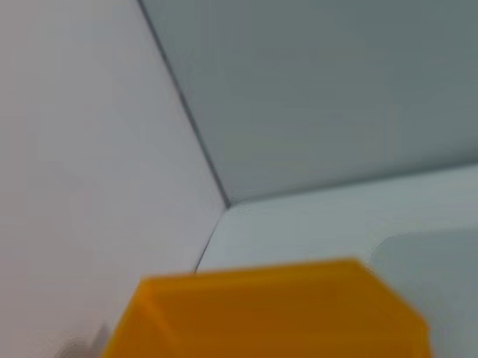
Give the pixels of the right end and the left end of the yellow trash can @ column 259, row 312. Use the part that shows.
column 425, row 306 and column 104, row 319
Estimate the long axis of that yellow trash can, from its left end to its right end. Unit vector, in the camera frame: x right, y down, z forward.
[0.92, -0.15, -0.35]
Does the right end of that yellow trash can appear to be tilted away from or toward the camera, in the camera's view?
toward
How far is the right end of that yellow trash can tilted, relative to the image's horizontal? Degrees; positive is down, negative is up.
-2
